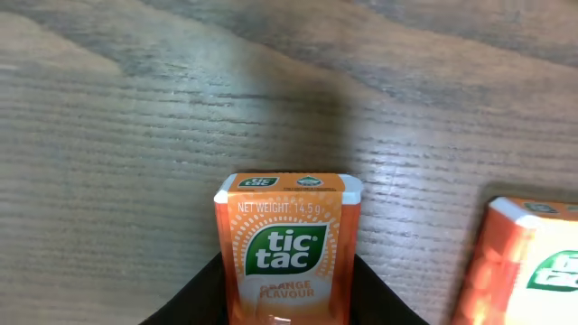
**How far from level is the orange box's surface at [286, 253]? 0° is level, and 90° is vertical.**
6 degrees

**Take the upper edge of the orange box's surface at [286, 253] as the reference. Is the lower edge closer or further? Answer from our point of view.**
further

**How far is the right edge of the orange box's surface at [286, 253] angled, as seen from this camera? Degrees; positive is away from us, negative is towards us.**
2

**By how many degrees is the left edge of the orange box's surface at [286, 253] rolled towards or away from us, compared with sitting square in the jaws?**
5 degrees towards us

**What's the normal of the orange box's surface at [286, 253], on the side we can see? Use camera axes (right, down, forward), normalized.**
x=0.04, y=0.15, z=-0.99

